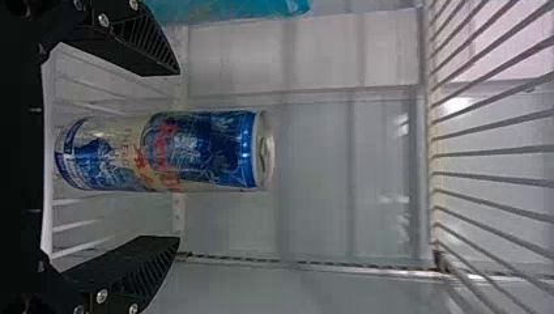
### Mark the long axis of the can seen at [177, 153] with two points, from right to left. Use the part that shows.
[274, 149] and [55, 158]

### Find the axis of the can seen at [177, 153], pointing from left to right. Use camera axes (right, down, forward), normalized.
(0.98, -0.03, -0.22)

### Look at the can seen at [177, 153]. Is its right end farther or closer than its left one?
Closer

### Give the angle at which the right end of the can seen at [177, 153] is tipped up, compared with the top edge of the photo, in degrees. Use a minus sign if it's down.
2

